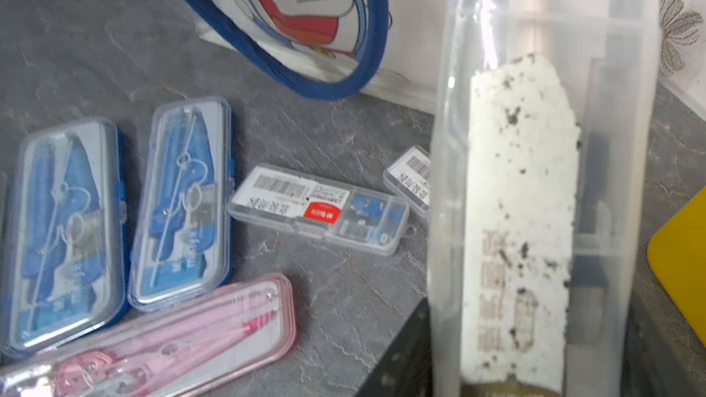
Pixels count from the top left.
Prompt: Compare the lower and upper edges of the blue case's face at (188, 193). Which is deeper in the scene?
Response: upper

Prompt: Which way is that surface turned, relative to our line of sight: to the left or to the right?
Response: left

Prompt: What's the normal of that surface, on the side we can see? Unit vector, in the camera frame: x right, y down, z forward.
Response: (-0.20, -0.43, -0.88)

